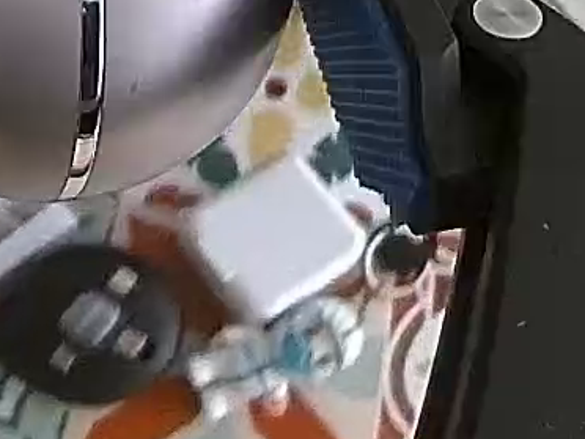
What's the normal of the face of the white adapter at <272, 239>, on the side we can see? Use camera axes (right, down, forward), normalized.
[0.17, -0.25, -0.95]
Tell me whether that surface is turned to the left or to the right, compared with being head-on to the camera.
Right
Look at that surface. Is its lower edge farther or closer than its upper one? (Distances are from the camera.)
Closer
